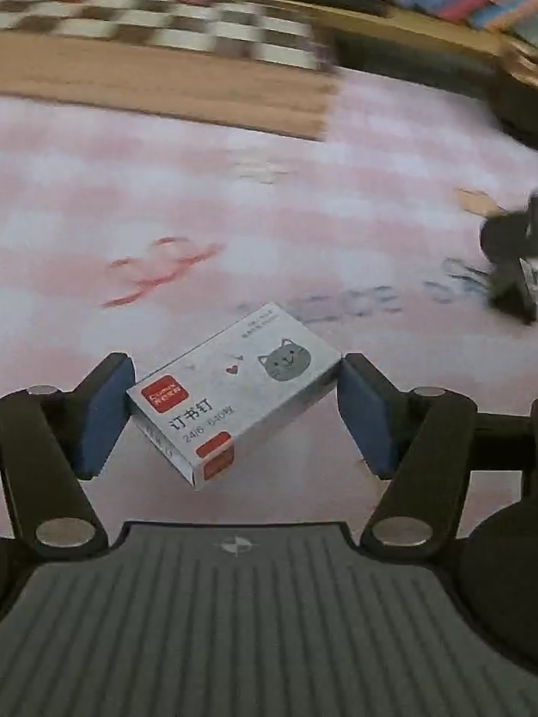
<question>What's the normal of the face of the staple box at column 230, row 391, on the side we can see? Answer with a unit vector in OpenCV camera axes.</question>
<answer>(0.07, -0.63, -0.77)</answer>
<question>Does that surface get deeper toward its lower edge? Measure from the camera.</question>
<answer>no</answer>
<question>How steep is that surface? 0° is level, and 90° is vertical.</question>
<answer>7°</answer>
